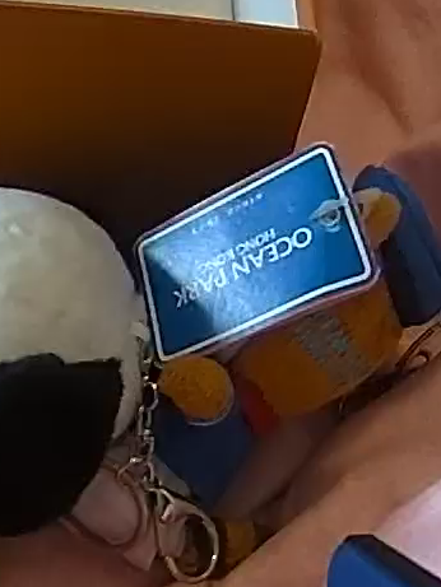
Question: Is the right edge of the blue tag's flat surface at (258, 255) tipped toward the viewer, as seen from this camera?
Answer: Yes.

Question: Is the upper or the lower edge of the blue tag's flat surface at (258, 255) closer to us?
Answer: The lower edge.

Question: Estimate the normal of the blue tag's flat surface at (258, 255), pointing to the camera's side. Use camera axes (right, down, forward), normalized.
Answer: (-0.46, -0.28, -0.85)

